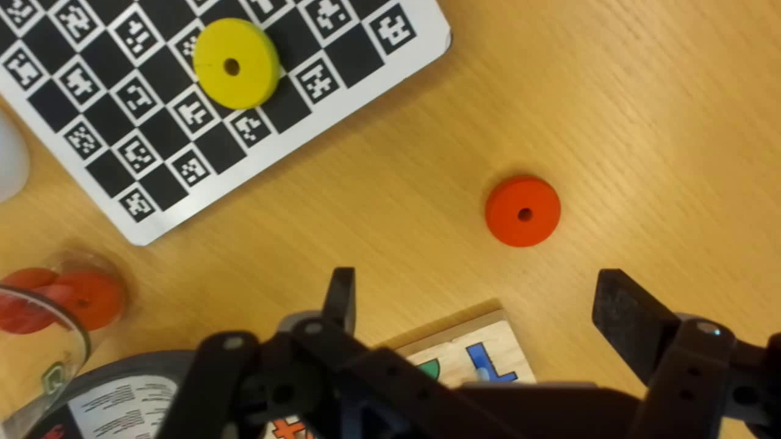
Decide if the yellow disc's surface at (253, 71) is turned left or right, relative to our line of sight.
left

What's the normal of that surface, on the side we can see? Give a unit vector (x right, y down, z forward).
[-0.09, 0.34, -0.94]

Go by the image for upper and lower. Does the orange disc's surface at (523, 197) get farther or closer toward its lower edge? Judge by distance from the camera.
farther

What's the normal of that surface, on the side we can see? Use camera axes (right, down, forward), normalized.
[-0.11, 0.33, -0.94]

